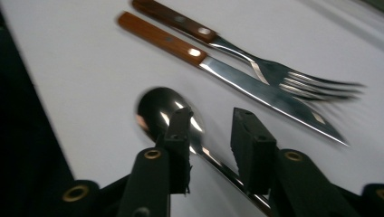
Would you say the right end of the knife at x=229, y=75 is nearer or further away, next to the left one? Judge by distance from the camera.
Nearer.

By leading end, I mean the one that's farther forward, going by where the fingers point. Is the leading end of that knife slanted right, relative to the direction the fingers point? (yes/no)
No.

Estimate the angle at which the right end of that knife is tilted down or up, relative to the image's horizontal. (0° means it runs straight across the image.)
Down by 28 degrees.

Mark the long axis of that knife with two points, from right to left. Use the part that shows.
x=351, y=140 and x=118, y=17

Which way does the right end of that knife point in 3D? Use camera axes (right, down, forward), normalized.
[0.81, 0.51, -0.29]

